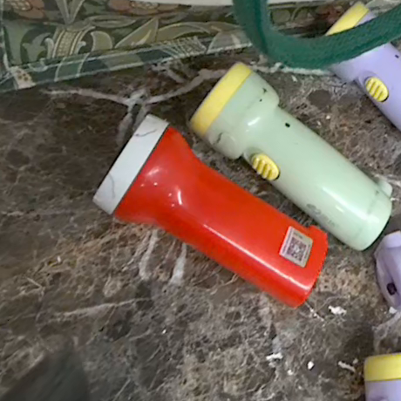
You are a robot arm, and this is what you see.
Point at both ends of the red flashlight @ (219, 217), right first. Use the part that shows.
(317, 279) and (119, 153)

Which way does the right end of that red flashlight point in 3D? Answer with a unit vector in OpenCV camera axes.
(0.84, 0.53, 0.13)

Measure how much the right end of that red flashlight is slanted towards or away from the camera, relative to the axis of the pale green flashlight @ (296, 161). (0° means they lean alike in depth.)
4° away.

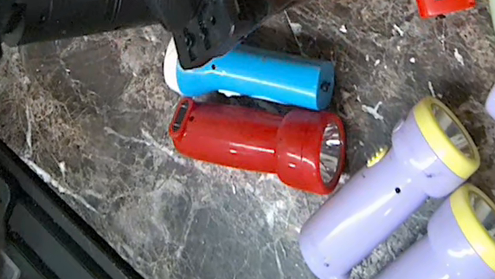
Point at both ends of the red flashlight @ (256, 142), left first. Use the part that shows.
(169, 124) and (344, 159)

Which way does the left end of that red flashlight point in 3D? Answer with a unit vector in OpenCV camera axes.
(-0.85, -0.15, 0.51)

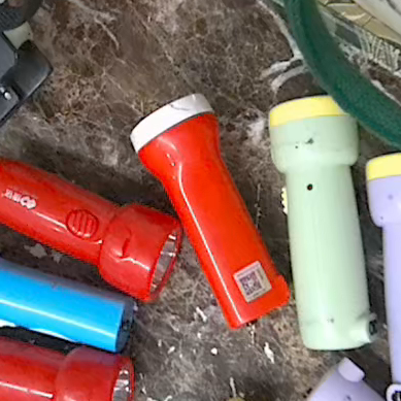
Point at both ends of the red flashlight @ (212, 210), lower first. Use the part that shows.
(262, 316) and (163, 107)

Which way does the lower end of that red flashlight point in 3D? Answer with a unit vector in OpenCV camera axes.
(0.45, 0.89, -0.05)

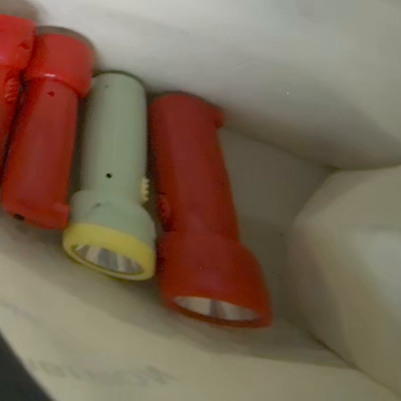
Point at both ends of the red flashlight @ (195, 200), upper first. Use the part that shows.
(173, 94) and (221, 324)

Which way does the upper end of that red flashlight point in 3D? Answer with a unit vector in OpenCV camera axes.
(-0.06, -0.90, 0.44)

